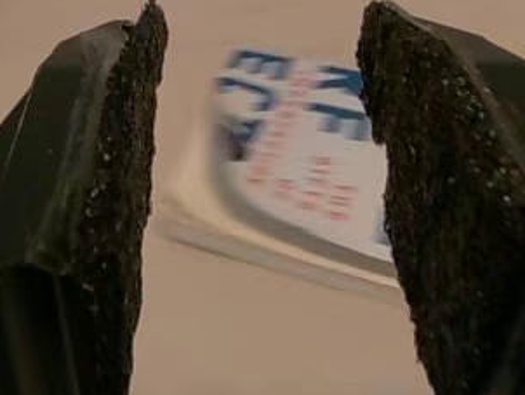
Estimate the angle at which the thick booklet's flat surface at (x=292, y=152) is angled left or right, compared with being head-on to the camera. 0 degrees
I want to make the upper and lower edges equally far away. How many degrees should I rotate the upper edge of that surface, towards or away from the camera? turn it towards the camera by 41 degrees
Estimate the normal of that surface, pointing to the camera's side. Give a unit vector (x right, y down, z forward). [-0.03, -0.61, -0.80]
